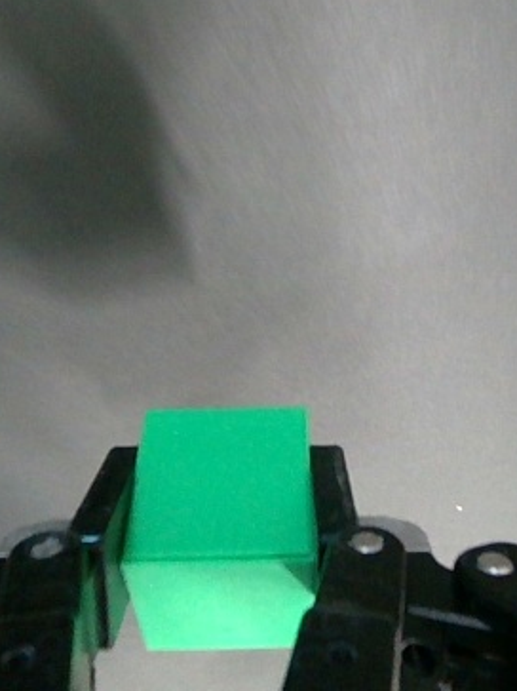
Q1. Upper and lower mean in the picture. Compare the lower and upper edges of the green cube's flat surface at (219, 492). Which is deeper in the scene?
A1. Upper

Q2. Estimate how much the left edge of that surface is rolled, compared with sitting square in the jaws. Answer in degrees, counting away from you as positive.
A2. -1

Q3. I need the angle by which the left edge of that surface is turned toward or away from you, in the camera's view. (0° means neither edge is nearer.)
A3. 4 degrees away

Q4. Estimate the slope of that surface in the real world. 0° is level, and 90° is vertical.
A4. 87 degrees

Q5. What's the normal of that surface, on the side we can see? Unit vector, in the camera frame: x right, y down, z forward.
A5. (-0.01, -0.70, -0.71)

